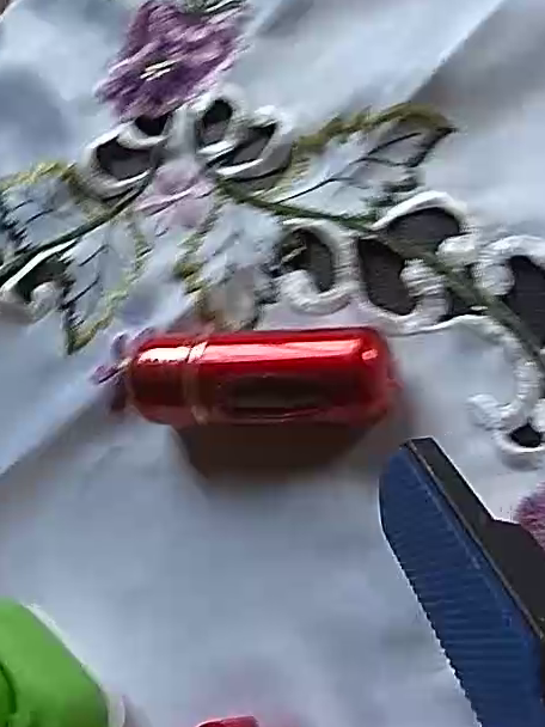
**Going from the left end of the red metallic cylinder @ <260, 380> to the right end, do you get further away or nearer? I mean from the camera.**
Nearer.

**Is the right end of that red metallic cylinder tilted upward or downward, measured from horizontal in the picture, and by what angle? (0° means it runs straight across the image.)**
2 degrees up.

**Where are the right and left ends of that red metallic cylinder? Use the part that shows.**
<394, 373> and <126, 383>

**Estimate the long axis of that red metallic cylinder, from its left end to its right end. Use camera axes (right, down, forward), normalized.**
(0.94, -0.04, -0.35)

